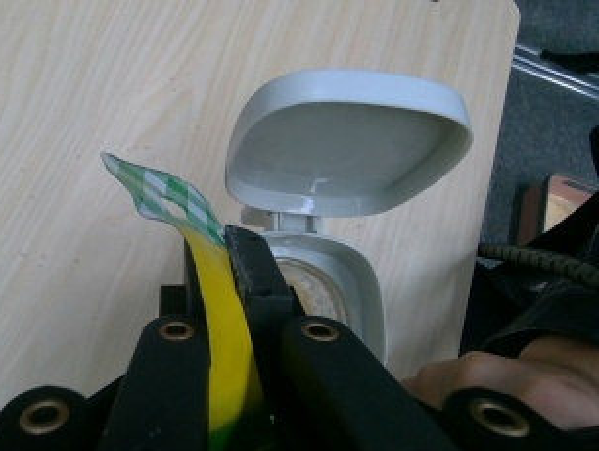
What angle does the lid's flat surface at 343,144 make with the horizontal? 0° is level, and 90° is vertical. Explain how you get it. Normal (right, down, forward): x=0.03, y=0.94, z=-0.35
Up: x=0.31, y=-0.31, z=-0.90
Result: 88°
